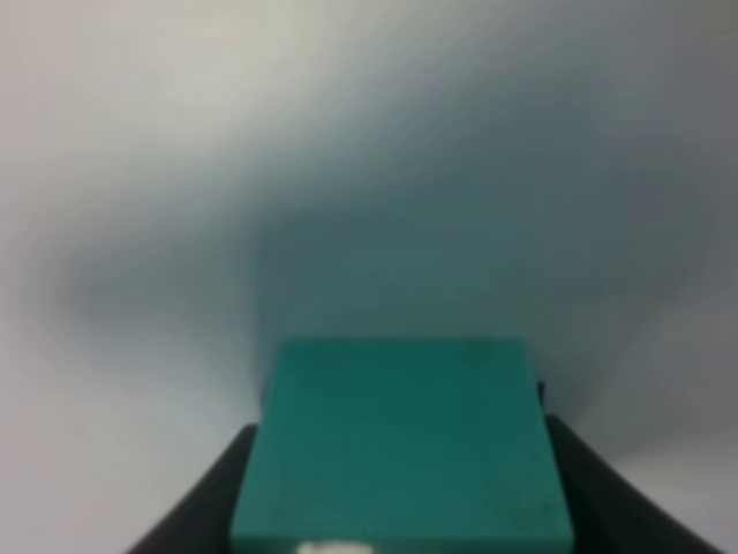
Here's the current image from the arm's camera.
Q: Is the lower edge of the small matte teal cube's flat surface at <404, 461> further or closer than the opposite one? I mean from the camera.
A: Closer
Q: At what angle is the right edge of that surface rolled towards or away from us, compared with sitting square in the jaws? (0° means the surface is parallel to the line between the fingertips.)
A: Towards by 2°
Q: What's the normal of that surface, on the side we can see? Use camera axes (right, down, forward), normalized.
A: x=-0.02, y=-0.81, z=-0.58
